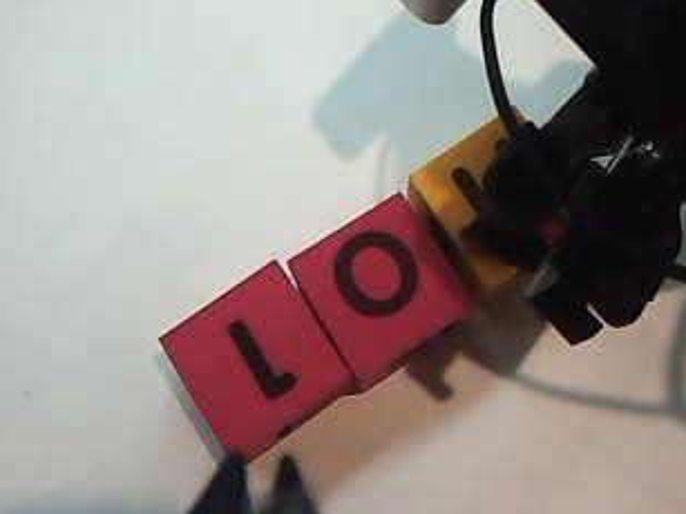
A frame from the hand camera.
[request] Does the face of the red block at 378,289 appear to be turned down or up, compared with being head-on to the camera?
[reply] up
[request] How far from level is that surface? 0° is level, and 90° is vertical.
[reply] 2 degrees
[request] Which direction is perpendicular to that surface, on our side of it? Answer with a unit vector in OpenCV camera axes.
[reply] [-0.04, -0.23, -0.97]
